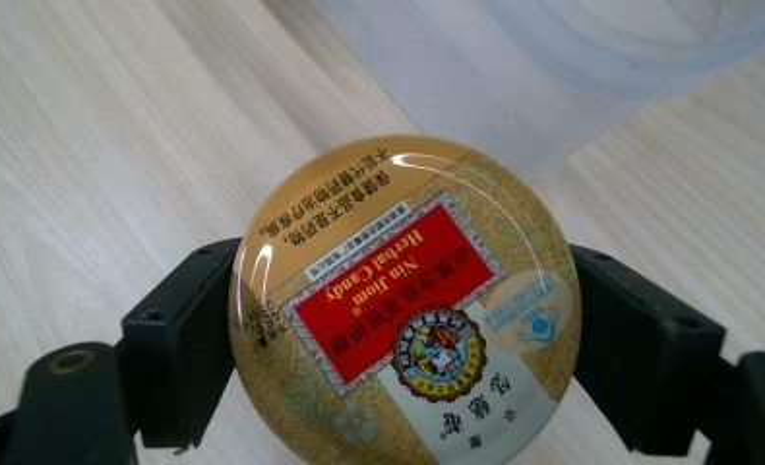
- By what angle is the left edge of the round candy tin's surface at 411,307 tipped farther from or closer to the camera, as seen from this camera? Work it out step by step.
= Normal (right, down, forward): (0.06, -0.14, -0.99)
Result: closer by 8°
